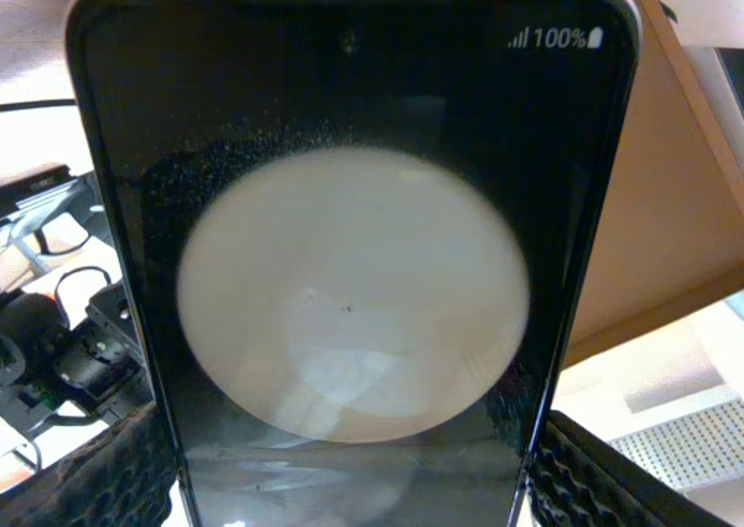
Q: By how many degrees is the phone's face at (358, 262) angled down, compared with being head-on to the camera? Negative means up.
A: 26
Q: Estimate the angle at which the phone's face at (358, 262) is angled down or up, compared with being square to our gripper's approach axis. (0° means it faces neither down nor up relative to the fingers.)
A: 1 degree down.
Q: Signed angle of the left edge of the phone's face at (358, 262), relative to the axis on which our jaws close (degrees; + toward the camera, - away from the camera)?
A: -1
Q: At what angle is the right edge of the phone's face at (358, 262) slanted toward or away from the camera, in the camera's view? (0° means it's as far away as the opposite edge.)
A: 1 degree toward.
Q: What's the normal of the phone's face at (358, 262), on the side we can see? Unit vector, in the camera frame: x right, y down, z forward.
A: [0.00, 0.45, -0.89]
